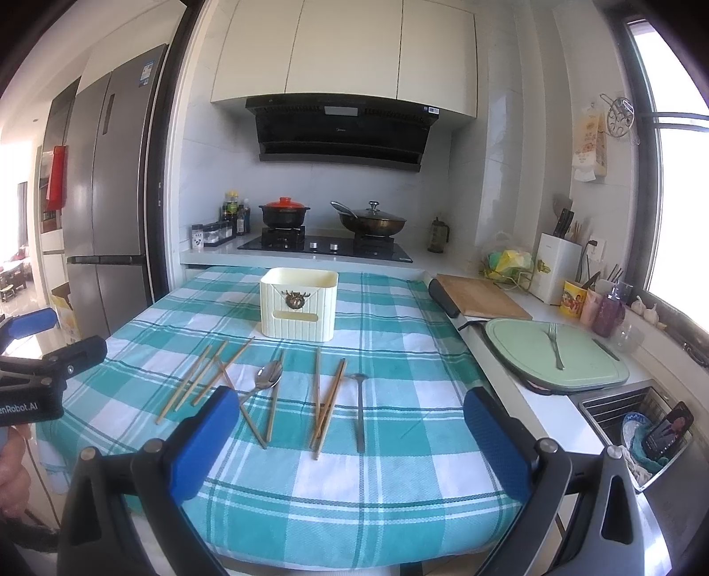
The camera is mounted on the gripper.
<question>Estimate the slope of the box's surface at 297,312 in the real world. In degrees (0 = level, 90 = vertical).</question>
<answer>90 degrees</answer>
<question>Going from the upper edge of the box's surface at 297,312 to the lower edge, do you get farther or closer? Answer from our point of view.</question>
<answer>farther</answer>
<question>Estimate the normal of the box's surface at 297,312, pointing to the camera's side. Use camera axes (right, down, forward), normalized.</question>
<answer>(0.01, 0.33, -0.94)</answer>
